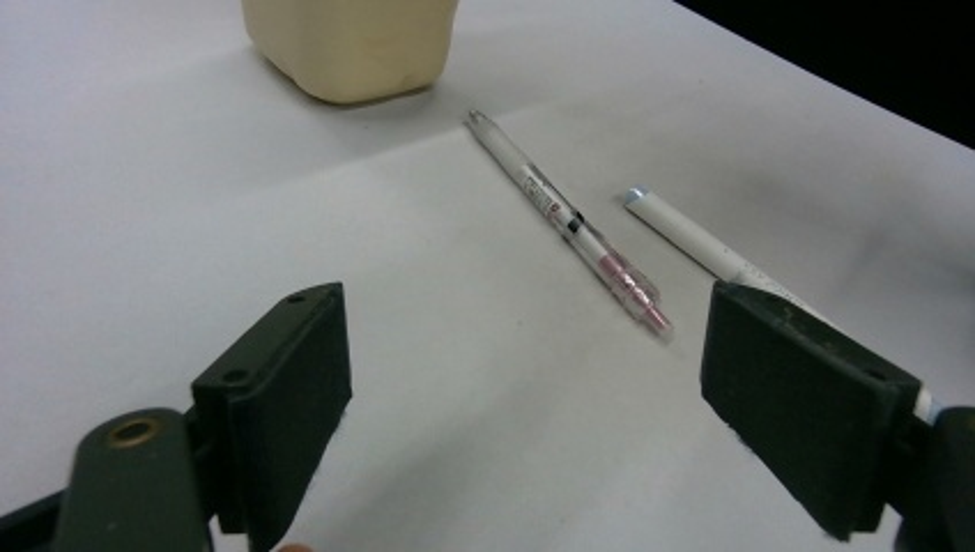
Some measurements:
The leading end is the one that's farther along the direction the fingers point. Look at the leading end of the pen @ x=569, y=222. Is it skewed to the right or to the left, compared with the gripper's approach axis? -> to the left
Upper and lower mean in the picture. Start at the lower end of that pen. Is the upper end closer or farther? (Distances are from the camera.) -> farther
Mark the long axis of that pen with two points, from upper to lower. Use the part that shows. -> x=467, y=114 and x=672, y=333
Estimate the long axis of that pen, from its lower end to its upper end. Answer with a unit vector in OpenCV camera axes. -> x=-0.52, y=-0.70, z=0.49
